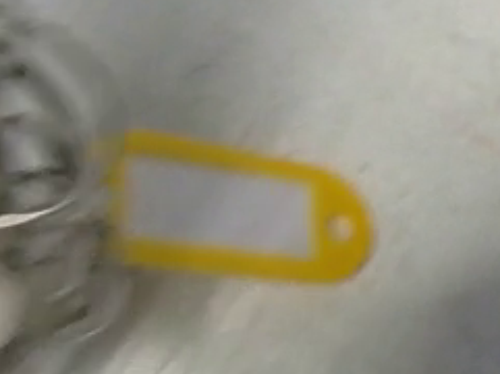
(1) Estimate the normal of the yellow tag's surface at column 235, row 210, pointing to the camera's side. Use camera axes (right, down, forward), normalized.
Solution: x=-0.07, y=-0.16, z=-0.99
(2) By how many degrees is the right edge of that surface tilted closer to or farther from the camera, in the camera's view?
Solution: 5 degrees closer to the camera
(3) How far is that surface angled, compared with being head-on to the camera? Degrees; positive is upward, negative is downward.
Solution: 8
